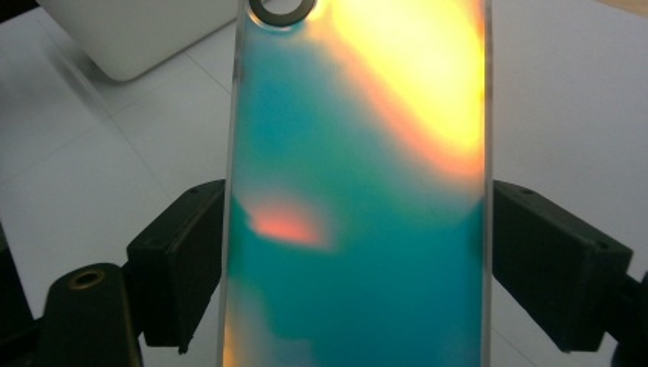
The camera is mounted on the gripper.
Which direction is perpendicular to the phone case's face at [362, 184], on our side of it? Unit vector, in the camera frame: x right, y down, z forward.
(-0.01, -0.08, -1.00)
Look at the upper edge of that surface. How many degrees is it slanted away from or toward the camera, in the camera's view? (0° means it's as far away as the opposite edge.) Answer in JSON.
{"direction": "away", "degrees": 4}
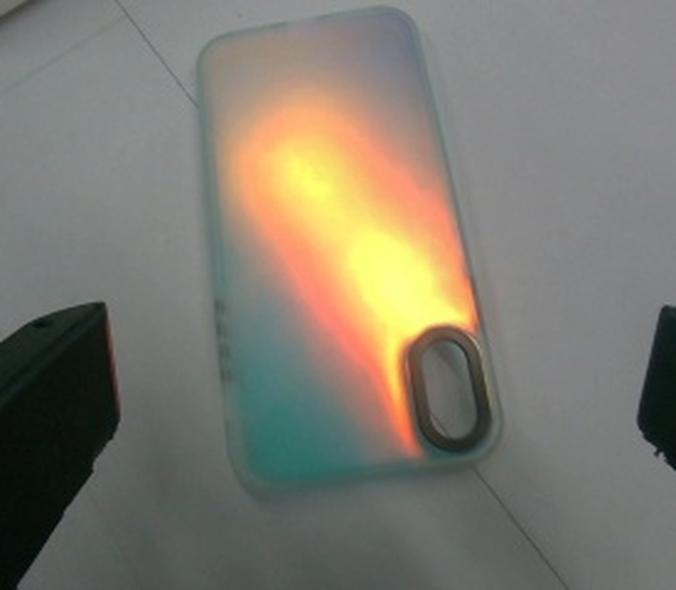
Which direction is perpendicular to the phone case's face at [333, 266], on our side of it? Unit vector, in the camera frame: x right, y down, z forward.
(-0.04, -0.25, -0.97)
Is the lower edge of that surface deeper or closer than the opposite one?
Closer
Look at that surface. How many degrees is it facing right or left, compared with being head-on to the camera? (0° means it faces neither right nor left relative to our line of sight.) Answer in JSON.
{"direction": "left", "degrees": 3}
